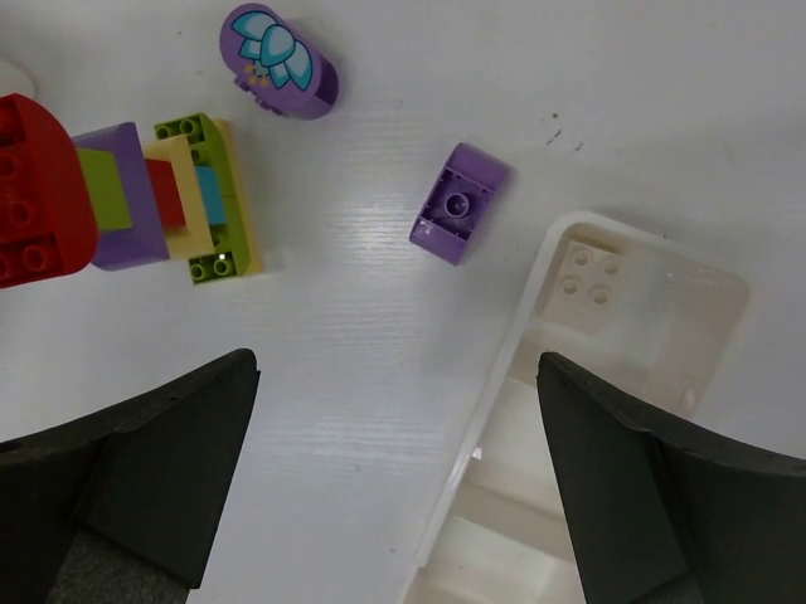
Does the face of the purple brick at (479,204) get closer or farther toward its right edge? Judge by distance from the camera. closer
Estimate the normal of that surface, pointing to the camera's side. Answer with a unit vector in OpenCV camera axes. (-0.29, 0.10, -0.95)
